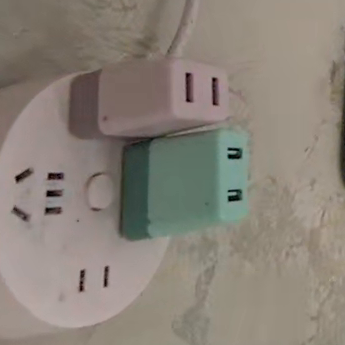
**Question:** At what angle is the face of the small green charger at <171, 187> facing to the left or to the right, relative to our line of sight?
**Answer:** to the left by 33 deg

